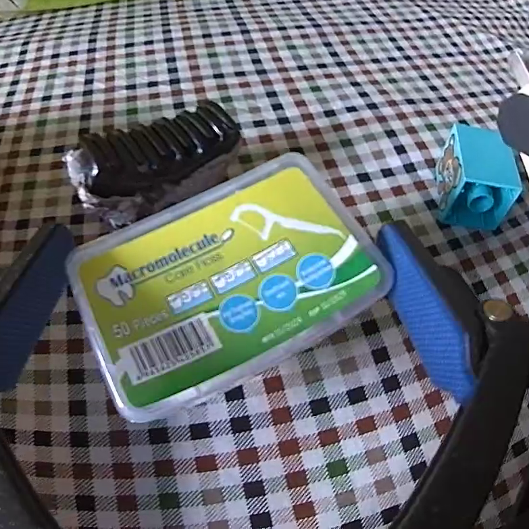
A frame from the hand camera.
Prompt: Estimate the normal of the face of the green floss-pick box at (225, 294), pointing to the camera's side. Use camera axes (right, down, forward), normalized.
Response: (0.04, -0.33, -0.94)

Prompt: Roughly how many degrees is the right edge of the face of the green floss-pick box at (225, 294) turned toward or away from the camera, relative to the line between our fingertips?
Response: toward by 3 degrees

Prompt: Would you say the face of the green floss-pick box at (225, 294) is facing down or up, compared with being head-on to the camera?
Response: up

